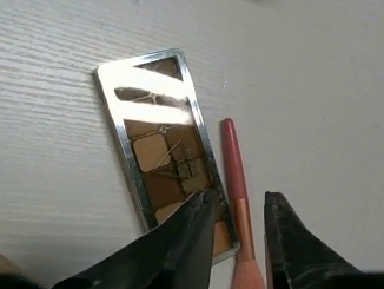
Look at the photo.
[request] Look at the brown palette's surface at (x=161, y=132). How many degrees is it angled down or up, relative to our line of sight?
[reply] 3° up
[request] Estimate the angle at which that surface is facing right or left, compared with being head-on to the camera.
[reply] 19° right
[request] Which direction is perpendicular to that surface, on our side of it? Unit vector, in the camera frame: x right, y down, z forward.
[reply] (0.38, -0.03, -0.93)
